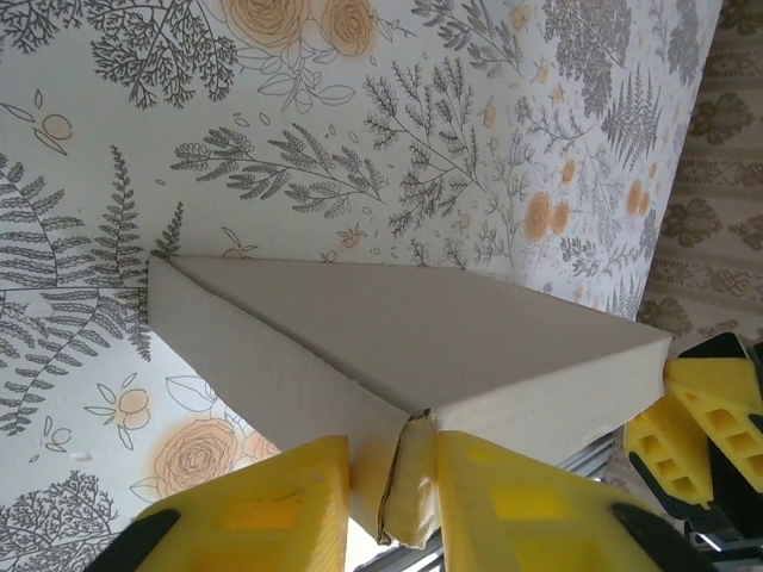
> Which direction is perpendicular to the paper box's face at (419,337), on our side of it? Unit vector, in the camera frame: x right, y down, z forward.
x=0.19, y=-0.96, z=-0.20
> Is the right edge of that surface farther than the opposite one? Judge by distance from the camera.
Yes.
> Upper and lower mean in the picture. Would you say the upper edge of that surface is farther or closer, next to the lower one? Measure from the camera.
Farther.
